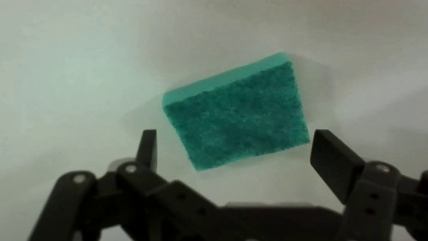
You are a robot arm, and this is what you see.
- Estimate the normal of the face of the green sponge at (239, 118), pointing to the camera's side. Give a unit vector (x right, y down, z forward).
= x=0.06, y=0.50, z=-0.87
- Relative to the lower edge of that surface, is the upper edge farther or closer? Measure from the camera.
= closer
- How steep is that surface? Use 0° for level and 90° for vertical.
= 1 degree
